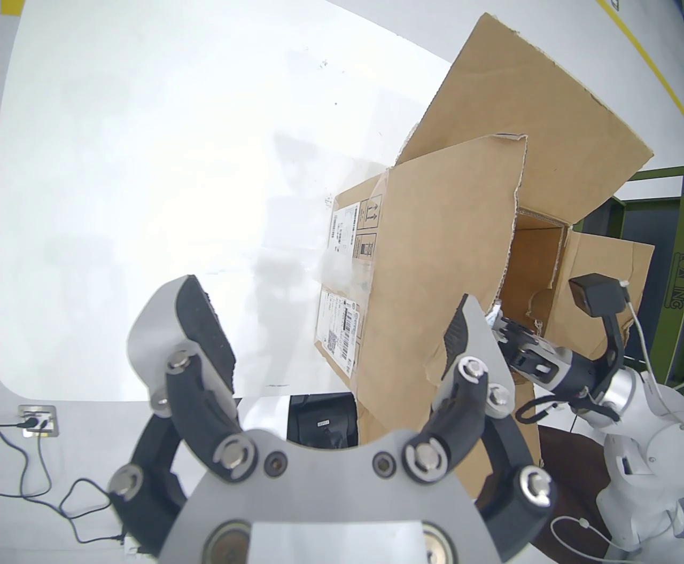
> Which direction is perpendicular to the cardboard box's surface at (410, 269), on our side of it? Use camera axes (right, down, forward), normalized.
[-0.89, -0.09, -0.45]
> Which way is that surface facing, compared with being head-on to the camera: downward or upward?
Up
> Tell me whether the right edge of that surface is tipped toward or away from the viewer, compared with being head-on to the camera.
Toward
